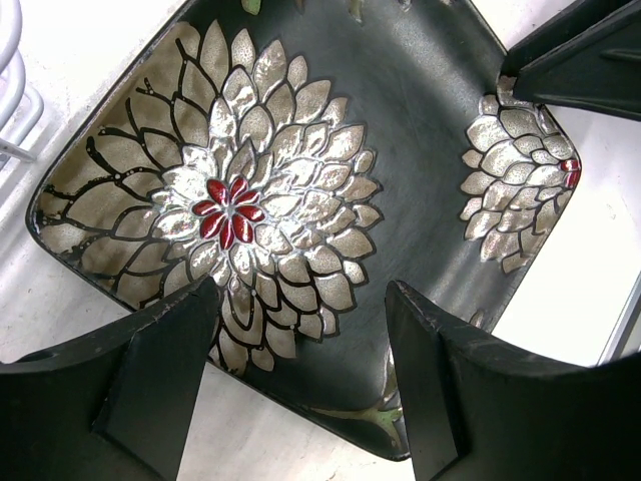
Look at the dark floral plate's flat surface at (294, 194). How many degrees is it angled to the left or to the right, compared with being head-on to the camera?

To the right by 19°.

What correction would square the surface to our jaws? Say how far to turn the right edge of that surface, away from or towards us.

Turn it towards us by 22°.

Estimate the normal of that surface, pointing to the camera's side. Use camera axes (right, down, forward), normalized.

(0.38, 0.07, -0.92)

